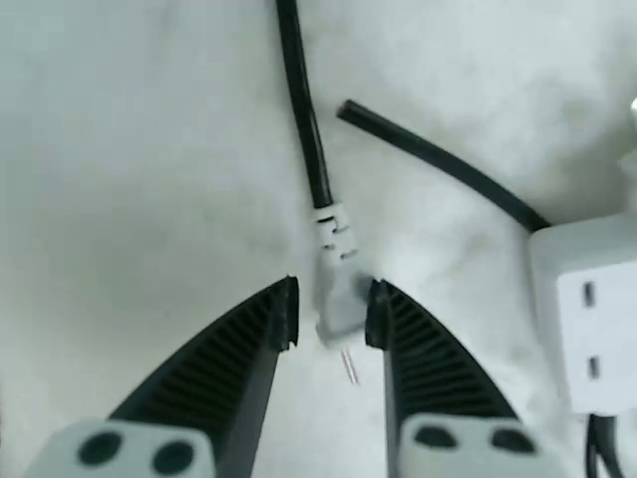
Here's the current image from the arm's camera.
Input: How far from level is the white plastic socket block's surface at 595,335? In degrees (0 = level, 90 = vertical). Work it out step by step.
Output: Normal (right, down, forward): x=-0.09, y=0.41, z=-0.91
Up: x=-0.03, y=0.42, z=-0.91
Result: 3°
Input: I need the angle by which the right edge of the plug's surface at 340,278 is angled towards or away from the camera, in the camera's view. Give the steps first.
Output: Normal (right, down, forward): x=0.01, y=0.37, z=-0.93
Result: Away by 3°
